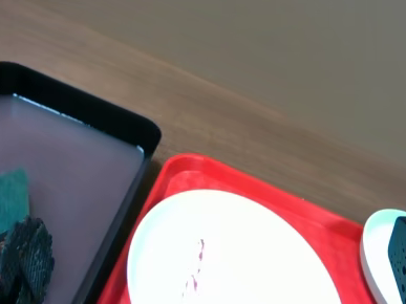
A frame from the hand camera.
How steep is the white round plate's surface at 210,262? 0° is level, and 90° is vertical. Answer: 2°.
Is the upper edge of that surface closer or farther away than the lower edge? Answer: Farther away.
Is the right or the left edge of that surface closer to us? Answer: Left.
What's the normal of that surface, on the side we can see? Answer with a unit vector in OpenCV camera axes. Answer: [0.38, -0.73, -0.57]
